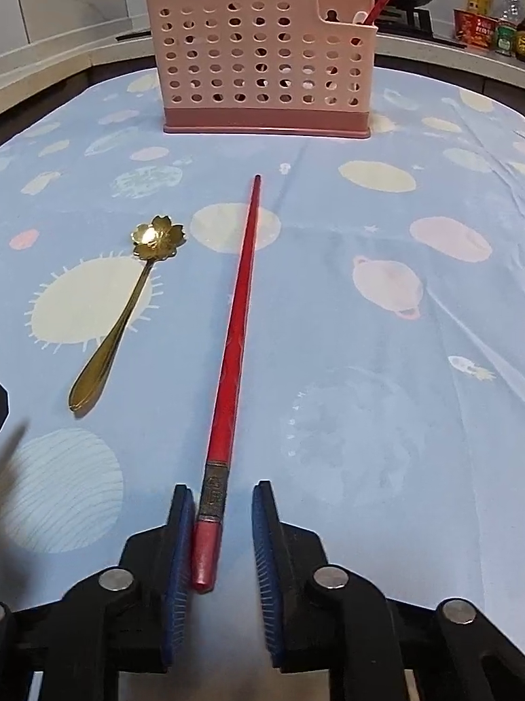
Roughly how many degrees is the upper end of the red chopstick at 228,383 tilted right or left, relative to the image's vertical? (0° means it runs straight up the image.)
8° right.
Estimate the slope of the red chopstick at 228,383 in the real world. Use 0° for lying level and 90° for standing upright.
1°.
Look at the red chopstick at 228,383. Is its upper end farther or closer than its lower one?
Farther.
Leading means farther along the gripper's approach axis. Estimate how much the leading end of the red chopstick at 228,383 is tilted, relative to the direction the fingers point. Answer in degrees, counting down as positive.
-39
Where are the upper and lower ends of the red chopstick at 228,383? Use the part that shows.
258,175 and 199,592
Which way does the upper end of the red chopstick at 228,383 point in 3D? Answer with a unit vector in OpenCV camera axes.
x=0.06, y=-0.73, z=0.68
